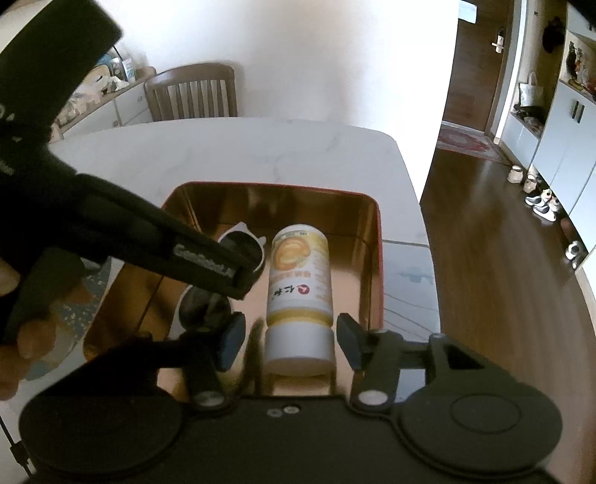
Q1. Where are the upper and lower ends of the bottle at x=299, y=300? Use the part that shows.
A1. x=301, y=224 and x=296, y=376

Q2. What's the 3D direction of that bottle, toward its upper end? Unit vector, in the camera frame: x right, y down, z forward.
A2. (0.03, -0.75, 0.66)

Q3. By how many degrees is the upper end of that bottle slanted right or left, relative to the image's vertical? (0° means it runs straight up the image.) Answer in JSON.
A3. {"direction": "right", "degrees": 2}

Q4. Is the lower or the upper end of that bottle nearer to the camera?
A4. lower

